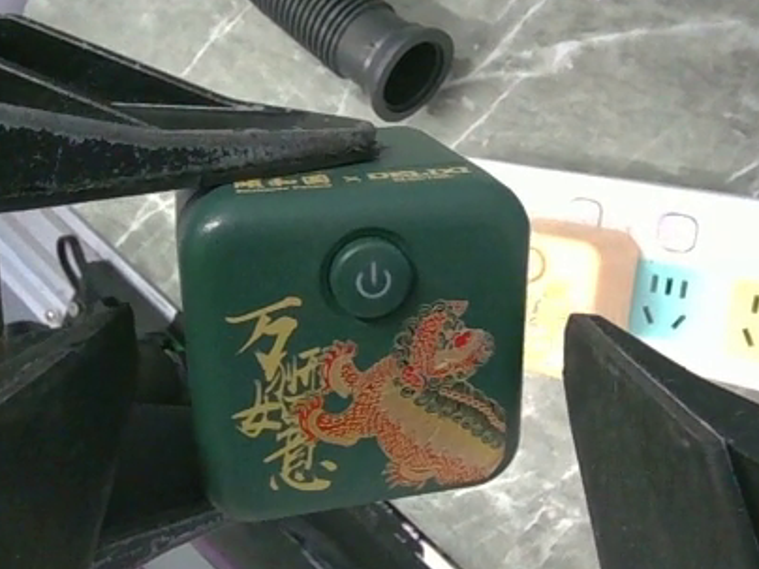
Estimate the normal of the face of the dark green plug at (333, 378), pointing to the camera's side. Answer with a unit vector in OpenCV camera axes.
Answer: (0.20, 0.31, -0.93)
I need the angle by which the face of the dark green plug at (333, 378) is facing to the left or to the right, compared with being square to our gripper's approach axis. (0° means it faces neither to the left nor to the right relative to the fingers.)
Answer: 15 degrees right
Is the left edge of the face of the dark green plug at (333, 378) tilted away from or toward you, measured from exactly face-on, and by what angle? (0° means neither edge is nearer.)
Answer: 9 degrees toward
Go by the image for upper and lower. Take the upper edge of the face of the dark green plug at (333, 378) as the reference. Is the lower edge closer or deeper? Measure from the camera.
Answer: Deeper
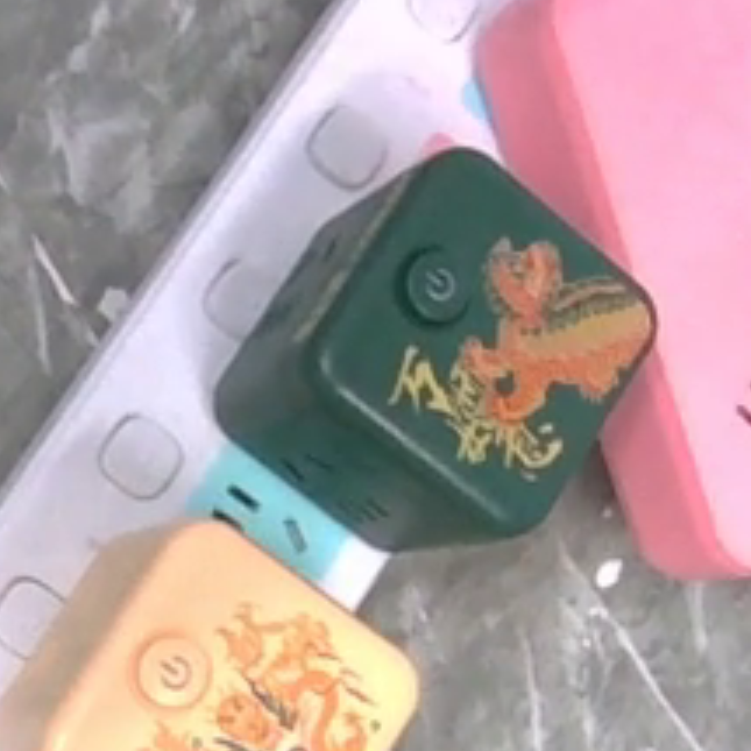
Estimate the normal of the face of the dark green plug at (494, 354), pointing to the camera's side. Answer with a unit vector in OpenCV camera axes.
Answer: (0.41, -0.19, -0.89)
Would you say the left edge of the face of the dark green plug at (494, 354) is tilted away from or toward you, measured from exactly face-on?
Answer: Toward
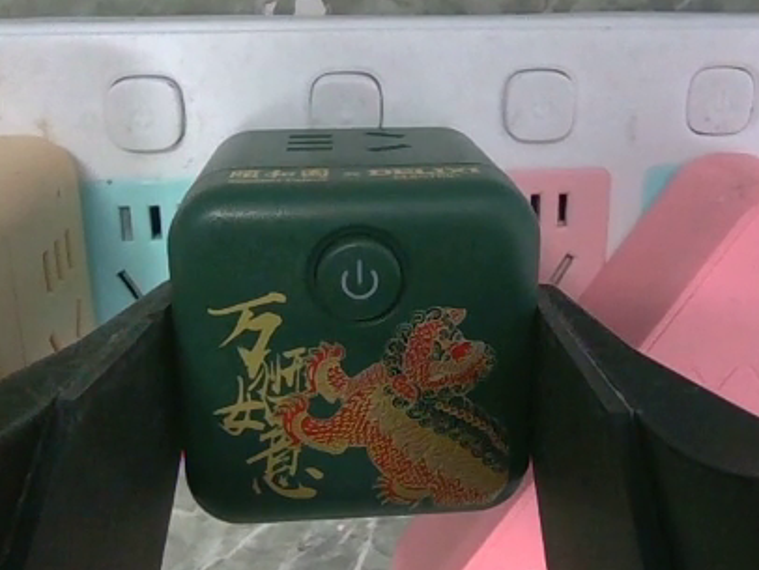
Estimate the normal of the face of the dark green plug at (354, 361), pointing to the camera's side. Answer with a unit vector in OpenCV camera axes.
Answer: (0.07, 0.33, -0.94)
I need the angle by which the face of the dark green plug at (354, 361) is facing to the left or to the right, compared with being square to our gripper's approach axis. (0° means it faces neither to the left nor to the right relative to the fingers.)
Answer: 7 degrees right
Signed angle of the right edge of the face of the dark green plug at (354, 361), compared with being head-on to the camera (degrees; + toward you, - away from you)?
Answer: -3
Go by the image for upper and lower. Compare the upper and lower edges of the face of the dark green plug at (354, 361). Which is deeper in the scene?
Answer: Lower
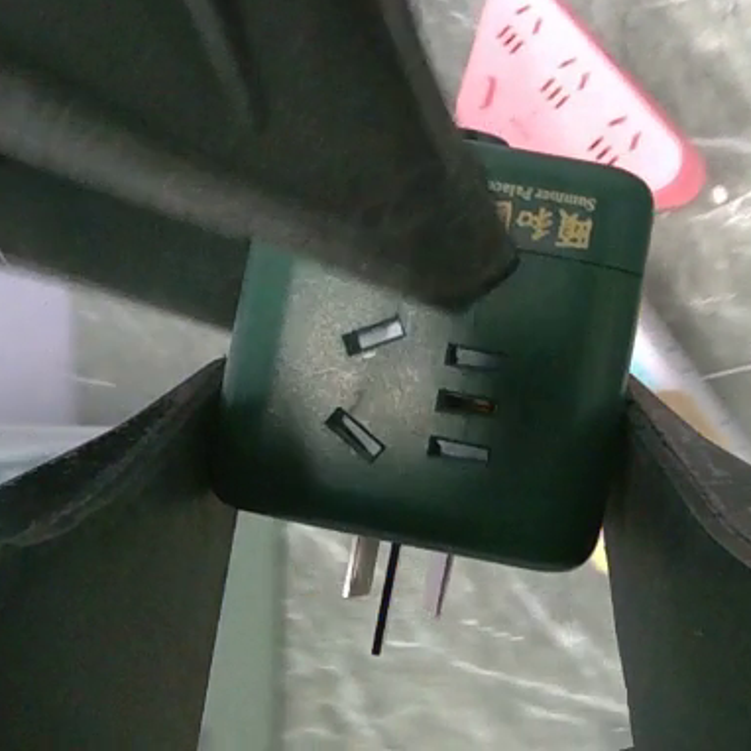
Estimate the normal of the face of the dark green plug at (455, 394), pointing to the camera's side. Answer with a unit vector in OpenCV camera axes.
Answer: (-0.15, 0.03, -0.99)
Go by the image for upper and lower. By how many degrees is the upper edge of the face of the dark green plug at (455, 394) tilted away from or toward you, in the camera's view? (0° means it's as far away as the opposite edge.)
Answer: 3 degrees toward
